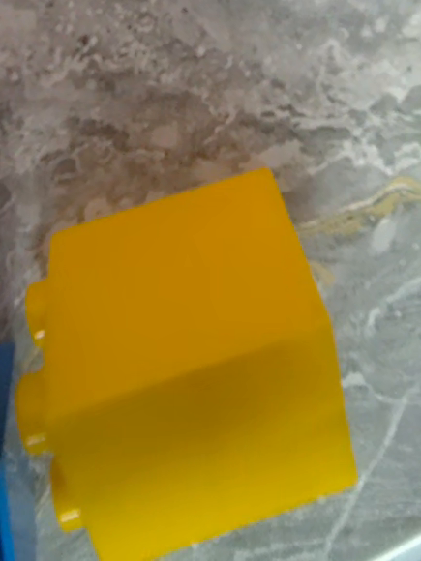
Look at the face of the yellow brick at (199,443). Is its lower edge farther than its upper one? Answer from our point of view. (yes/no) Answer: Yes.
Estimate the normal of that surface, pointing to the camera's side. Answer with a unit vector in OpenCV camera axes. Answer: [0.17, 0.66, -0.73]
